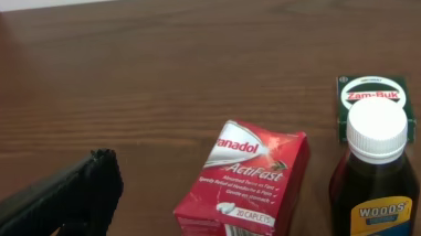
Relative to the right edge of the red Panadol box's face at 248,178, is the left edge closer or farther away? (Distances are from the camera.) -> Farther away
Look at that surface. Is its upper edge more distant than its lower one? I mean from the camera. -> Yes
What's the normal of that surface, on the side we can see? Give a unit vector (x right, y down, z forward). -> (-0.21, -0.70, -0.68)
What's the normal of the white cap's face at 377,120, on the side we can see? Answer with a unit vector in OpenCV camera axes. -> (-0.23, -0.67, -0.71)
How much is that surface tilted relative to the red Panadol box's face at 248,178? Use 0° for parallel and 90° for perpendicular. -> 3 degrees
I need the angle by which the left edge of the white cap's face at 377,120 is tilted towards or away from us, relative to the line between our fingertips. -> 6 degrees away from us
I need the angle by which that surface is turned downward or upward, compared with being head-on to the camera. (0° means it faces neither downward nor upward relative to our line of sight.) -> 42 degrees upward
